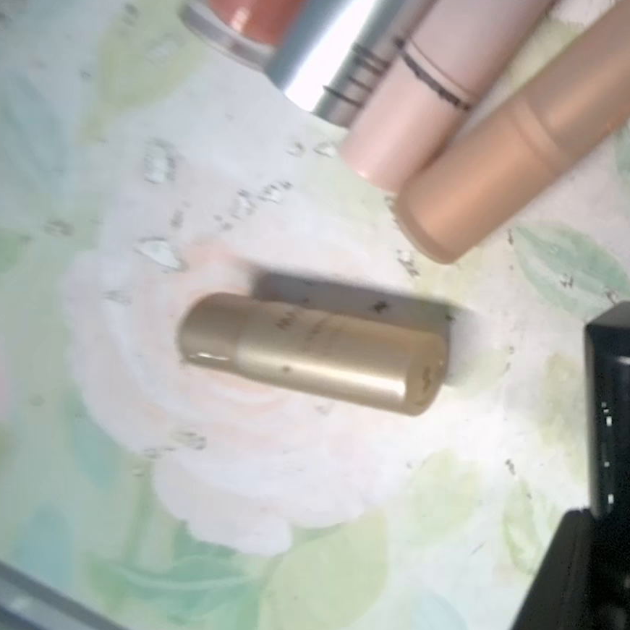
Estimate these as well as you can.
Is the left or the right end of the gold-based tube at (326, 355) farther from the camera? The left end.
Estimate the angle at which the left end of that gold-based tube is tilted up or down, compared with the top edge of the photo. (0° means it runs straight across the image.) 12 degrees up.
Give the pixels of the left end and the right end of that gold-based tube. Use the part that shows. (181, 323) and (443, 380)
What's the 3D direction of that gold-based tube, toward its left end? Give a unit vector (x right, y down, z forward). (-0.79, -0.21, 0.58)
